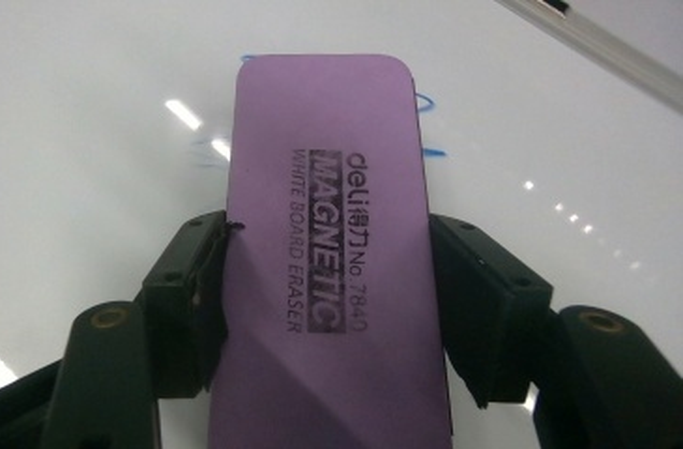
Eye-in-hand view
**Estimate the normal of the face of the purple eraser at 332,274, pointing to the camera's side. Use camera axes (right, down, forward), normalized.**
(0.10, -0.26, -0.96)

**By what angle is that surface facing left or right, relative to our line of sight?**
right by 4°

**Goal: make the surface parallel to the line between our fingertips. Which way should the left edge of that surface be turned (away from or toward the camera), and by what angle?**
turn it toward the camera by 2°

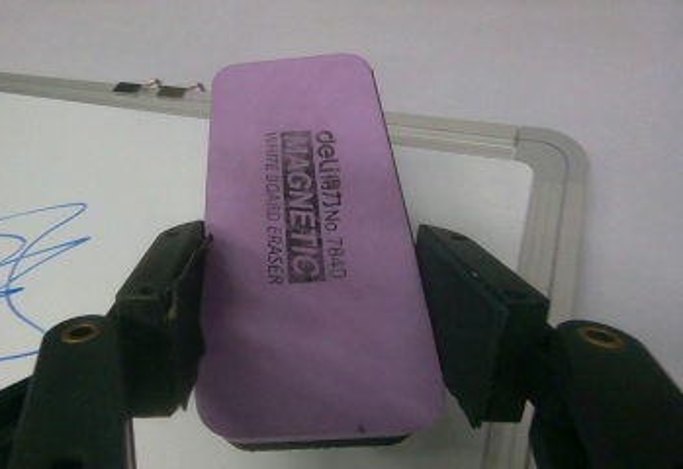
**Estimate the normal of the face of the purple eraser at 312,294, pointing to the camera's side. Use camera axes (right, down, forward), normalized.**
(0.07, -0.38, -0.92)

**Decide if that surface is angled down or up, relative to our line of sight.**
up

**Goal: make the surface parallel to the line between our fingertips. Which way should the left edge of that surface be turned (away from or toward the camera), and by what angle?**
turn it toward the camera by 6°

